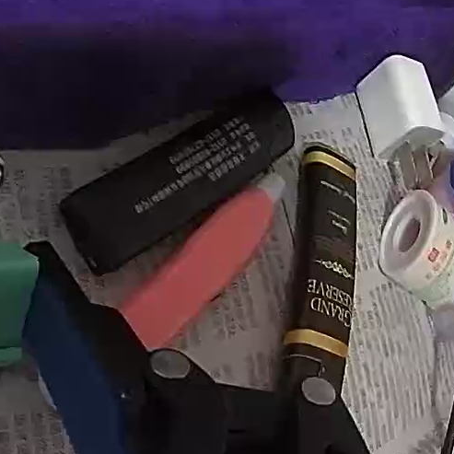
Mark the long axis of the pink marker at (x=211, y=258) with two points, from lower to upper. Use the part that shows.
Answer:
(x=136, y=336) and (x=279, y=175)
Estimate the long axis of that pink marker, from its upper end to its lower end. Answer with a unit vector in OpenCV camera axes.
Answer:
x=-0.52, y=0.55, z=-0.65
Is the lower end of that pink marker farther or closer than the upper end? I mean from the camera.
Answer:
closer
